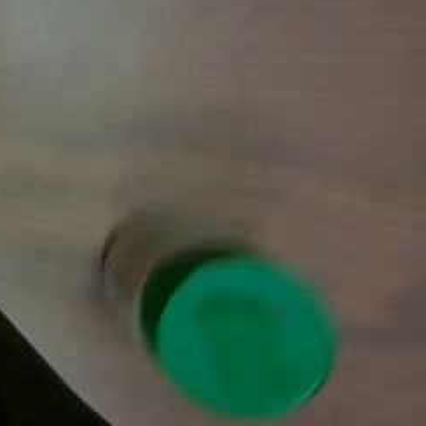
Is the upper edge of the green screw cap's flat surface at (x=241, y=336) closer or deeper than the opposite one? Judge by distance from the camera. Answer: Closer
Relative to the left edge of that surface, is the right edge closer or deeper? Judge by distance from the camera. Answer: Deeper
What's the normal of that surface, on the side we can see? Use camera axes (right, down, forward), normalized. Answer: [0.38, 0.19, -0.91]
